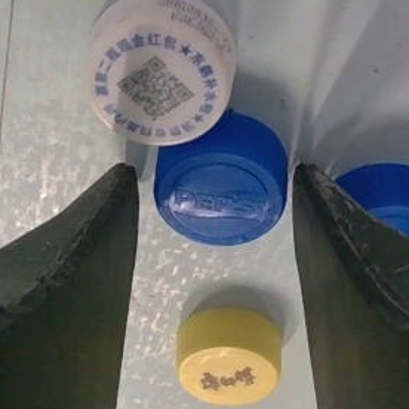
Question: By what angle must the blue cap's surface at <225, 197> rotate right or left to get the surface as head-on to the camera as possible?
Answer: Turn it 1 deg right.

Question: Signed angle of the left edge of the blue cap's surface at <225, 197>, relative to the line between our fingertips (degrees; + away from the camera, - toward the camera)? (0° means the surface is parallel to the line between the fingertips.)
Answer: 1

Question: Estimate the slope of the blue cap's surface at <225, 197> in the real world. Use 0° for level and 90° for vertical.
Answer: 6 deg.

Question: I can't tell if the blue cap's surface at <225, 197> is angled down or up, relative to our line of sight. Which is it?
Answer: Down.

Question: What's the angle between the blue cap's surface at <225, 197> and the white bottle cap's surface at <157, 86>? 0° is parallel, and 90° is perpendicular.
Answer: 6 deg.

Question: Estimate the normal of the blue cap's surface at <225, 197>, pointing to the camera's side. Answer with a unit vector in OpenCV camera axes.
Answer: x=-0.04, y=0.60, z=-0.80

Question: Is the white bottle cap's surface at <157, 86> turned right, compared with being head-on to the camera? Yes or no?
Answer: No.

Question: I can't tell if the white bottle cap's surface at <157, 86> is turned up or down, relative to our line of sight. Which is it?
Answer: Down.

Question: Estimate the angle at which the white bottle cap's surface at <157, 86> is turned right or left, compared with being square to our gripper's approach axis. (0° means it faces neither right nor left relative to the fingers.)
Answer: 4 deg left.

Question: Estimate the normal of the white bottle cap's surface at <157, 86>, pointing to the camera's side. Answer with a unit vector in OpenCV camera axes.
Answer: x=-0.08, y=0.68, z=-0.73

